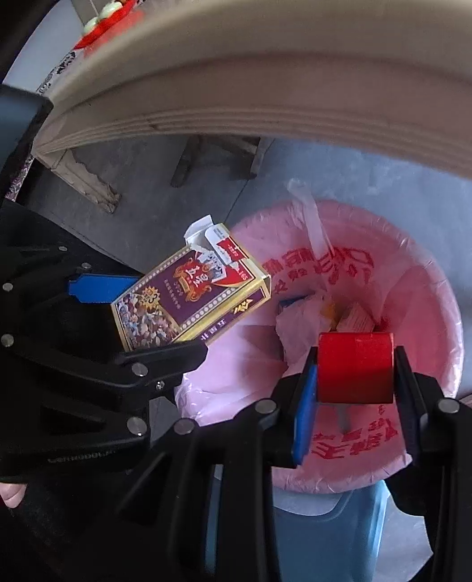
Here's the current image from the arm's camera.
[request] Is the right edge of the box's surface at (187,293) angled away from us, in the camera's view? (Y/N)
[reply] N
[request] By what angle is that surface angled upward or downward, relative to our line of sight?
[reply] 34° up
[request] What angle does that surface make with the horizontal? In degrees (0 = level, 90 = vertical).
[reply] 20°
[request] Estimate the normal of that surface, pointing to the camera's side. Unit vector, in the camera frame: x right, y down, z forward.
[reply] x=-0.29, y=-0.52, z=-0.81
